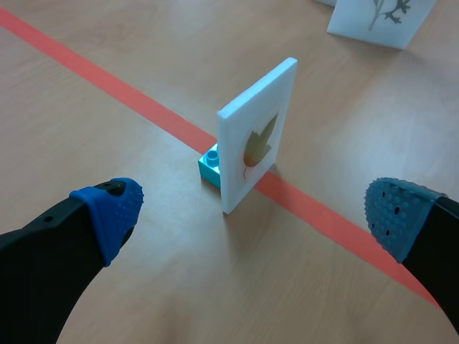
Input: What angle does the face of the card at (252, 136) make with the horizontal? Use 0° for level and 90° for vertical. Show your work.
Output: Normal (right, down, forward): [0.77, 0.52, -0.37]
Up: [0.04, -0.52, -0.85]
Result: 86 degrees.
